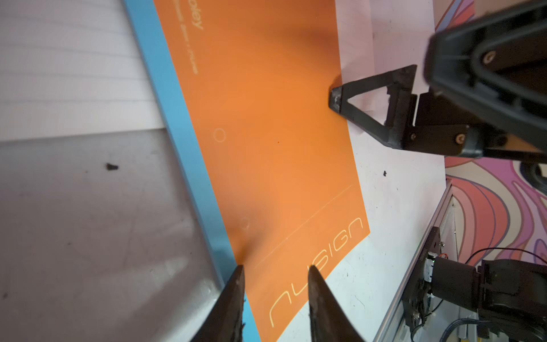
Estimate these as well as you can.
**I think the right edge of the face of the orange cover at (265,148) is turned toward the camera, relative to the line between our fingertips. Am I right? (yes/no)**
no

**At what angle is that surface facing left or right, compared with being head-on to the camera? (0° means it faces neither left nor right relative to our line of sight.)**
37 degrees right

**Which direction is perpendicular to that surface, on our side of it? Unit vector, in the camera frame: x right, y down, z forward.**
(0.64, 0.05, -0.77)

